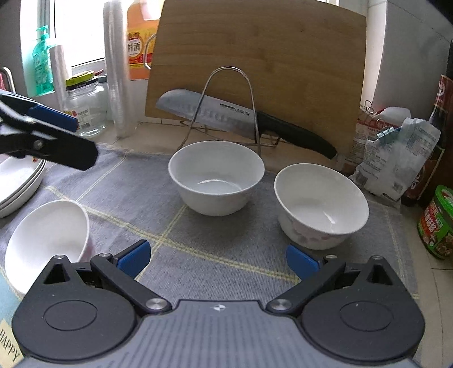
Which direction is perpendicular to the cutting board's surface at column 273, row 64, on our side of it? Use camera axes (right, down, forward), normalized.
(-0.24, 0.30, -0.92)
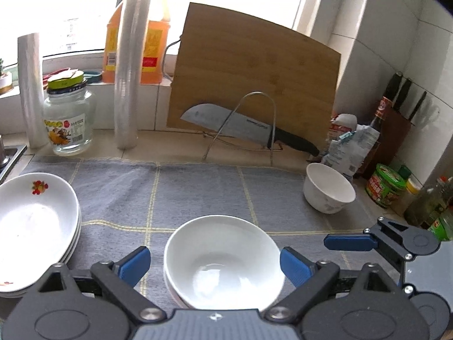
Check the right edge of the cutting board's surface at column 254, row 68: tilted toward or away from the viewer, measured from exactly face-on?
away
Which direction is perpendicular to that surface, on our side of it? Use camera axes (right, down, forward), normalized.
(0.25, 0.31, -0.92)
